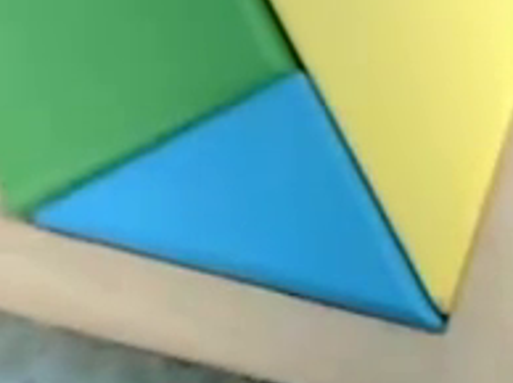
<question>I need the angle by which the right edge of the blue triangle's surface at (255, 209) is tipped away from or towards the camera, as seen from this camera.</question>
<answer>26° towards</answer>
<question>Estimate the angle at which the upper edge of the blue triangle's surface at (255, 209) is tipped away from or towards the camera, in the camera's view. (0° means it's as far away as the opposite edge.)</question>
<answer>19° away</answer>
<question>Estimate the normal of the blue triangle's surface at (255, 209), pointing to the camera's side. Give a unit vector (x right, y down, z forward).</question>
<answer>x=-0.42, y=-0.30, z=-0.86</answer>
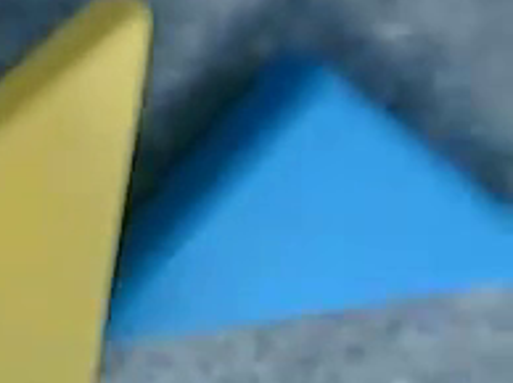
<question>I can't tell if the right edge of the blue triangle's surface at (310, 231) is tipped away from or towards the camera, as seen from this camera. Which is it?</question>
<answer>away</answer>
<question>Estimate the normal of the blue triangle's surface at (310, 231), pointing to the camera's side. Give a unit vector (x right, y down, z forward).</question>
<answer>x=0.40, y=0.38, z=-0.83</answer>
